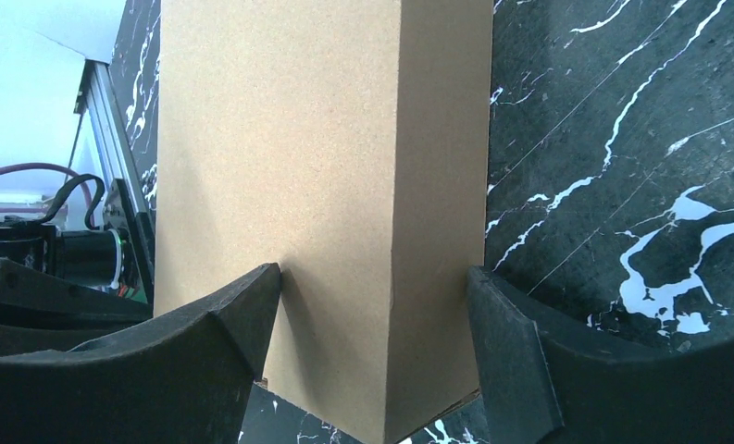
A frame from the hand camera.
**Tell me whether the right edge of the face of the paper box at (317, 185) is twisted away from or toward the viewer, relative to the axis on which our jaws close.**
Toward.

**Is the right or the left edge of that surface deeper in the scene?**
Left.

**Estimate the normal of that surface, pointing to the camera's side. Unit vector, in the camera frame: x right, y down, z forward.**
[-0.65, -0.02, -0.76]

